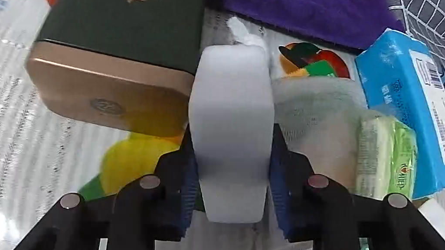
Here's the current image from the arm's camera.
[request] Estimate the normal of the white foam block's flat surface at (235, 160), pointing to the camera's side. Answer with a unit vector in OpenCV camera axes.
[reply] (-0.03, 0.66, -0.75)
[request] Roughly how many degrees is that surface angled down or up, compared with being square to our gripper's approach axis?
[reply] 13 degrees down.
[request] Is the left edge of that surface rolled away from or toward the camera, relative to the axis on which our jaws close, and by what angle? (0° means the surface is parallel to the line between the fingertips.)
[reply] 1 degree away.
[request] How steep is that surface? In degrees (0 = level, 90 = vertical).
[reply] 62 degrees.
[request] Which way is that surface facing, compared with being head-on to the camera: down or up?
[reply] Down.
